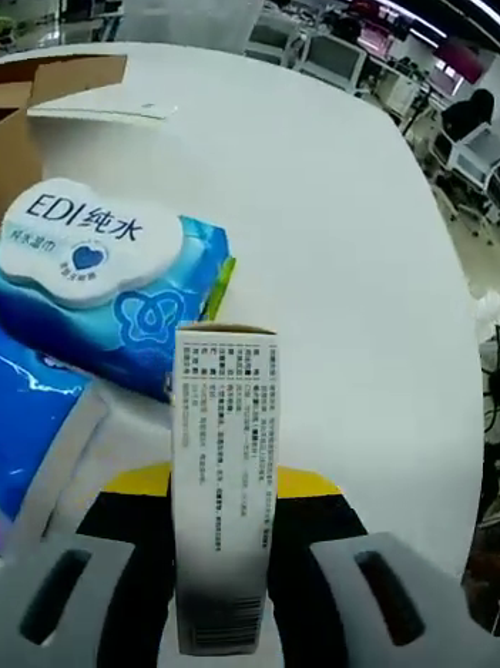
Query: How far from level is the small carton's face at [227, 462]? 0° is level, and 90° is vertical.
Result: 14°
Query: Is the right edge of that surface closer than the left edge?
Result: nope
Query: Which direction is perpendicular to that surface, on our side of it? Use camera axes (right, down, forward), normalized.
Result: x=0.23, y=-0.18, z=-0.96
